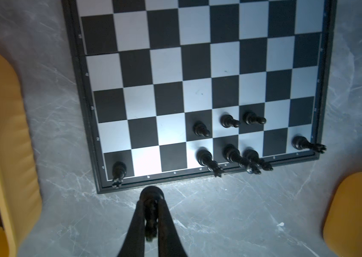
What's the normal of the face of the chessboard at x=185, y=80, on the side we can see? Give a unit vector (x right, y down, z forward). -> x=0.28, y=0.20, z=-0.94
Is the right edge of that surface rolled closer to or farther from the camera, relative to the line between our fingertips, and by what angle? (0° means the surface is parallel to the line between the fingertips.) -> farther by 4°
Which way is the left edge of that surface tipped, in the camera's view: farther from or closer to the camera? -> closer
